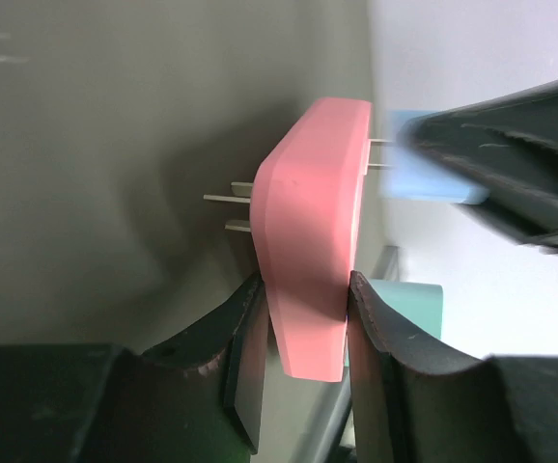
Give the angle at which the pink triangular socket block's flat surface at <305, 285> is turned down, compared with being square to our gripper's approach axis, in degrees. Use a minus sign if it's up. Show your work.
Normal (right, down, forward): (-0.18, 0.70, -0.70)
Fingers: (0.05, -0.76, 0.64)
Result: -5

